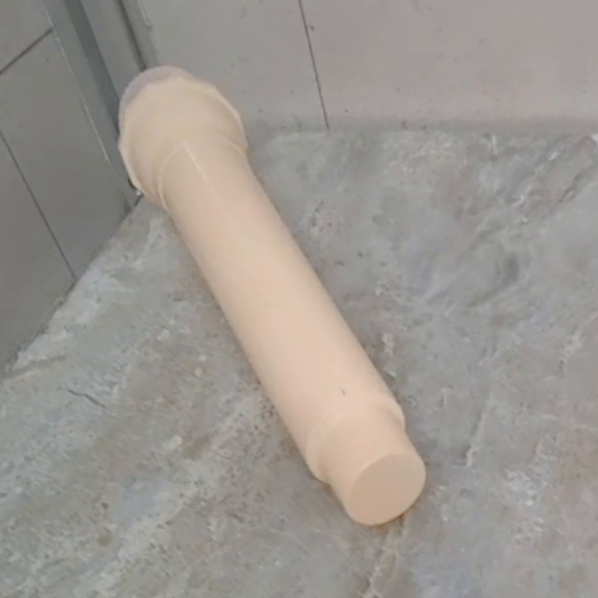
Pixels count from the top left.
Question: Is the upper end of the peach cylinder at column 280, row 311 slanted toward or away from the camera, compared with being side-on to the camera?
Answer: away

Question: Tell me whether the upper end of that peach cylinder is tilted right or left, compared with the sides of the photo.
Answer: left

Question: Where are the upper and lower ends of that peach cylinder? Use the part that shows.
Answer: column 148, row 69 and column 394, row 520

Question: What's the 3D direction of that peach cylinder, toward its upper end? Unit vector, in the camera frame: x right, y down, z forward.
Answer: [-0.32, -0.54, 0.78]

